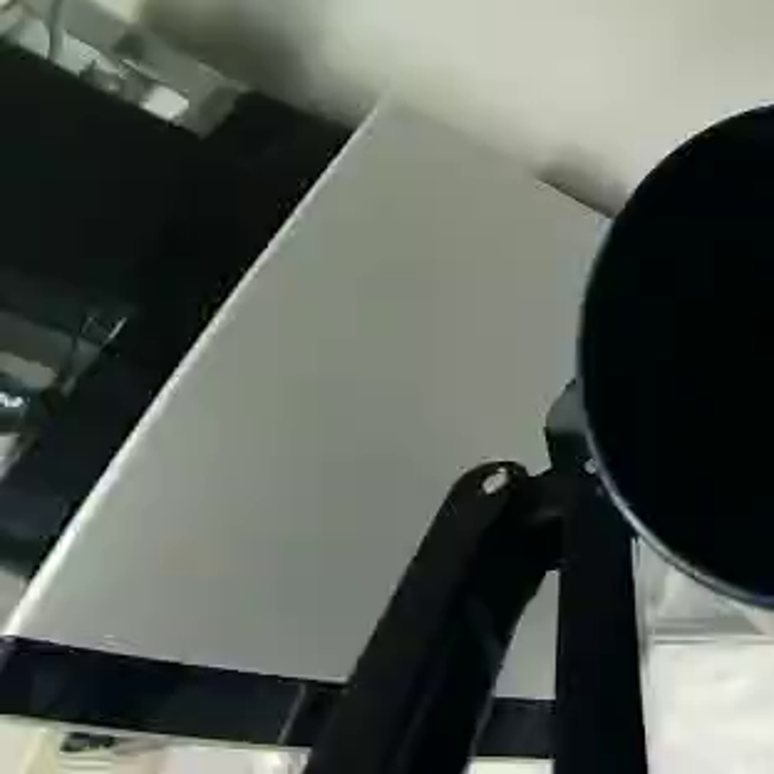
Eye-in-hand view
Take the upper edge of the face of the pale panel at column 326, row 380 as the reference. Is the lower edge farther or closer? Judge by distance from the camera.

Closer

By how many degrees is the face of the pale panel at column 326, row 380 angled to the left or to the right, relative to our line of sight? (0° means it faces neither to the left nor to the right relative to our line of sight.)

To the right by 14°

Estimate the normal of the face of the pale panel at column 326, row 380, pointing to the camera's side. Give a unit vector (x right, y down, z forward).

(0.30, -0.21, -0.93)

